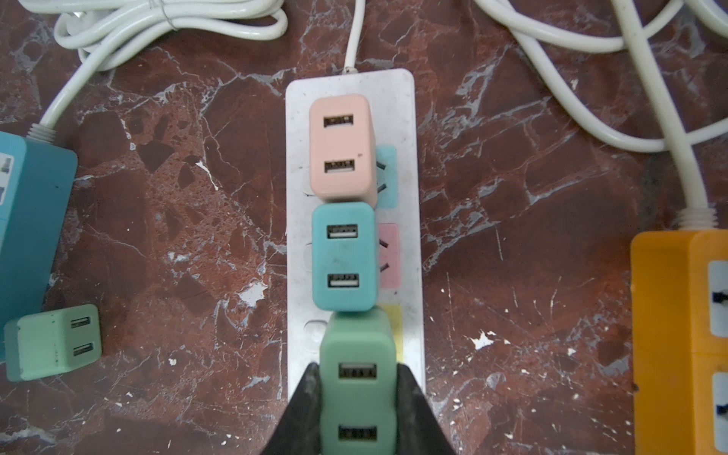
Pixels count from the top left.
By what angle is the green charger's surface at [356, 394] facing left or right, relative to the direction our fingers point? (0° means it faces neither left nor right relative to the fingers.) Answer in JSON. {"direction": "left", "degrees": 4}
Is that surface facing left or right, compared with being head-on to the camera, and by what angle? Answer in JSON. {"direction": "left", "degrees": 2}
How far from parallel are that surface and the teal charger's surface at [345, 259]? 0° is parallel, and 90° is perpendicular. 5°
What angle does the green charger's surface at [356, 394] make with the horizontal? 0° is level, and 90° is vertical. 5°
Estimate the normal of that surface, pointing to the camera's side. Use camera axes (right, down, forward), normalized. (-0.01, -0.09, -1.00)
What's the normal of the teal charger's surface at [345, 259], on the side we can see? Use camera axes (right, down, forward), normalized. (-0.09, -0.09, -0.99)
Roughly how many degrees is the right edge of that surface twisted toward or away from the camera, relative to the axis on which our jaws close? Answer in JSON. {"direction": "toward", "degrees": 8}
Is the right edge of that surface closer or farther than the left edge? closer
